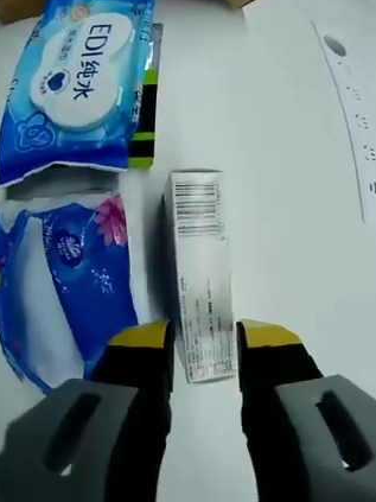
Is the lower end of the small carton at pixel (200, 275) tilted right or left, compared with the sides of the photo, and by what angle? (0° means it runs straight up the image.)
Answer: 6° right.
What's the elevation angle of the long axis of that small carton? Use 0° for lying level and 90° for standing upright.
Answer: 1°.
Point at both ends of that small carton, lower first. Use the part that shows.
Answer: (211, 380) and (191, 170)
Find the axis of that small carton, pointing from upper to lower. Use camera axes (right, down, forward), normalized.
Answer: (0.09, 0.99, 0.06)
